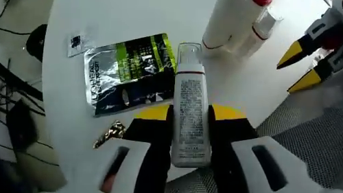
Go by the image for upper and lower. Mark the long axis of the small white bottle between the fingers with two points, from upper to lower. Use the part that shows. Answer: (189, 42) and (191, 167)
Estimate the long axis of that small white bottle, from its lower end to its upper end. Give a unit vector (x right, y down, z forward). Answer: [0.07, -0.86, 0.51]
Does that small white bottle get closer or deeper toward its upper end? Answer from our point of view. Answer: deeper
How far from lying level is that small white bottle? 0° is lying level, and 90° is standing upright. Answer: 17°
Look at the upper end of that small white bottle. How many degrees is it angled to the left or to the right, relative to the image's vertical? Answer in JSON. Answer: {"direction": "left", "degrees": 1}
